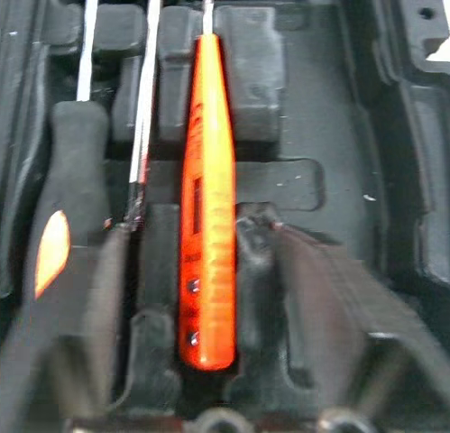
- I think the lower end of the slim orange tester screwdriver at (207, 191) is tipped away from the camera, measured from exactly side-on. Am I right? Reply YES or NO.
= NO
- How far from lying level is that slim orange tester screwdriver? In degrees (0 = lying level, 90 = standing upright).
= 3°
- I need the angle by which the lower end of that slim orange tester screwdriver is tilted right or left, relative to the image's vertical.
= left by 1°
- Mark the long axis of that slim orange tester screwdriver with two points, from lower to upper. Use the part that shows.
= (204, 371) and (210, 0)
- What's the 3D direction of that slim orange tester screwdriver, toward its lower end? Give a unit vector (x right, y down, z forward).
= [0.00, 0.97, -0.26]
